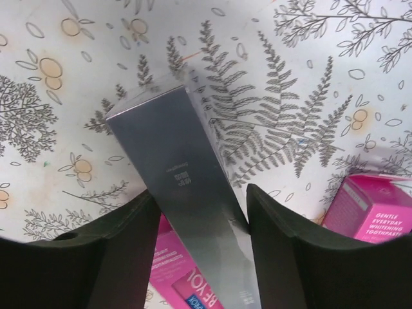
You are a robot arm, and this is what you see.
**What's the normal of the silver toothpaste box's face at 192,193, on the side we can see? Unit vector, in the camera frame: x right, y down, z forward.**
[0.03, 0.45, -0.89]

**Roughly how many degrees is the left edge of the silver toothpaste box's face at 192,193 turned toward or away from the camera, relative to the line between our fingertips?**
Toward by 2 deg

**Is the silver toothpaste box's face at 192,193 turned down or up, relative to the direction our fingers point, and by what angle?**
Up by 23 deg

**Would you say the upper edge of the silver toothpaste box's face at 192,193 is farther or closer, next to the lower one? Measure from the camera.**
Closer

